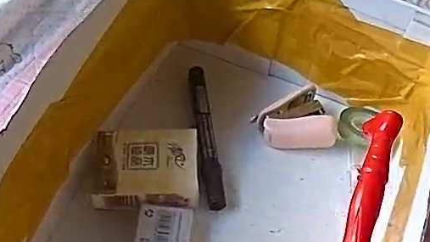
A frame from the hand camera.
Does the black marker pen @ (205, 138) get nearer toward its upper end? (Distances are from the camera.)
No
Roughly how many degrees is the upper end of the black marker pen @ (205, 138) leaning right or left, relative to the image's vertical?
8 deg left
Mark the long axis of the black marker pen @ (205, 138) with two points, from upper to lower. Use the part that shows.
(196, 66) and (216, 210)
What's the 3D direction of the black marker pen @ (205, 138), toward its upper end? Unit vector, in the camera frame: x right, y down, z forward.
[-0.13, -0.78, 0.61]
